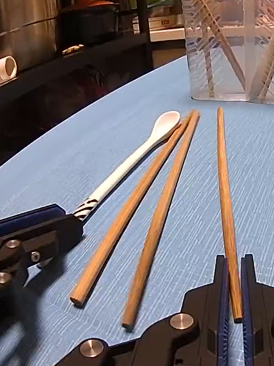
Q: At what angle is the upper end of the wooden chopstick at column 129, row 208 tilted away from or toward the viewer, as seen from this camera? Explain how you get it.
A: Ends: upper column 191, row 114; lower column 74, row 305
Axis, lower to upper (right, down, forward): x=0.38, y=-0.56, z=0.74
Result: 51° away from the viewer
